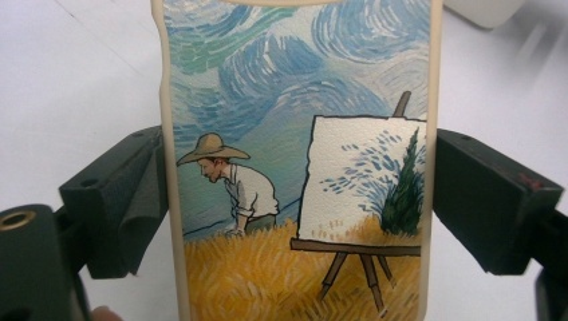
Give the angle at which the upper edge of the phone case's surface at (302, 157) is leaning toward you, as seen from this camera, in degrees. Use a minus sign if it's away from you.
4

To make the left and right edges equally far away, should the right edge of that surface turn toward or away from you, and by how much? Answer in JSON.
{"turn": "toward", "degrees": 5}

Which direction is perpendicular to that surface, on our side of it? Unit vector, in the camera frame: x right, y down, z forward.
[0.02, 0.09, -1.00]

